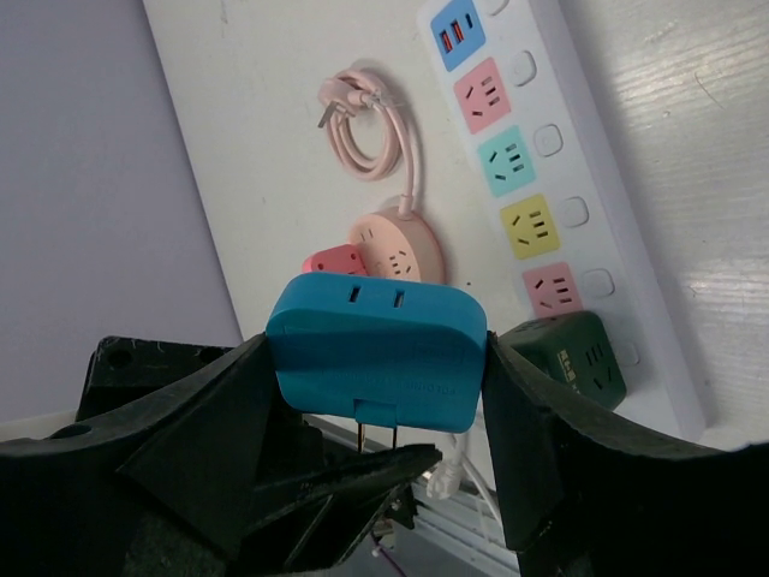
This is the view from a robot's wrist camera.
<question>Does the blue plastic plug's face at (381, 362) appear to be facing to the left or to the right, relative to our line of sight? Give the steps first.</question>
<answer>Normal (right, down, forward): (-0.18, 0.61, -0.77)
Result: To the left.</answer>
